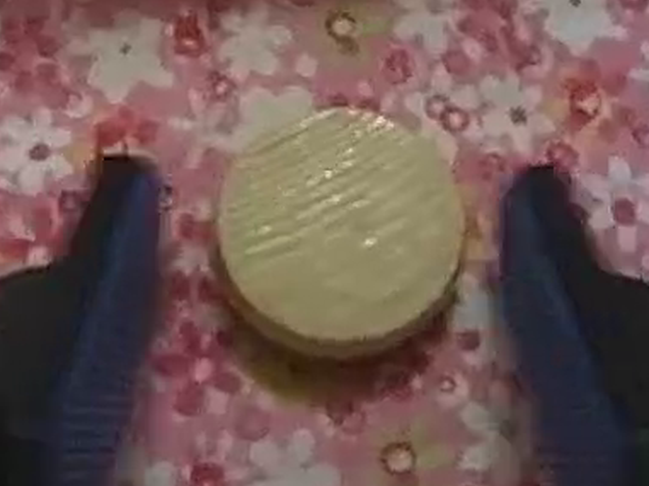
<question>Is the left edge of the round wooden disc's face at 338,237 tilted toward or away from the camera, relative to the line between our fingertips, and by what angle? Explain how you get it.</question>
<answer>Normal (right, down, forward): x=0.01, y=-0.26, z=-0.96
Line between the fingertips: x=1.00, y=0.00, z=0.02
Result: 0°.</answer>
